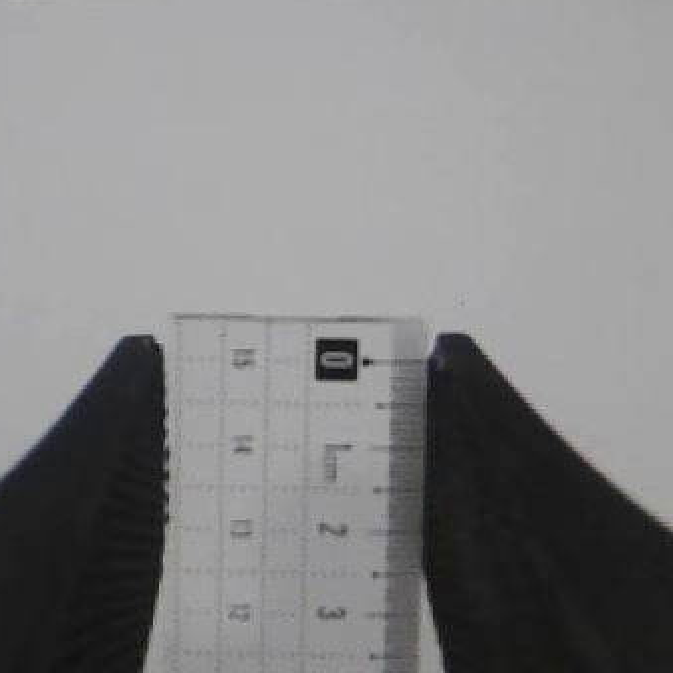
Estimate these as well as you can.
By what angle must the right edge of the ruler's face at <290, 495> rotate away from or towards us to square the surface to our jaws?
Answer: turn it 10 deg away from us
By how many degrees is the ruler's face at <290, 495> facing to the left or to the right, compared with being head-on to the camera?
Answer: 9 deg to the left
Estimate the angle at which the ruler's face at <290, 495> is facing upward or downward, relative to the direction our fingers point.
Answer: 23 deg upward
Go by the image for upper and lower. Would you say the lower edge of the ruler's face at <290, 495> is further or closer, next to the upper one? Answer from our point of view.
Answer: further
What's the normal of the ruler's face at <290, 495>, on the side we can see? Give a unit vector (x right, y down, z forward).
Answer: x=-0.11, y=0.21, z=-0.97
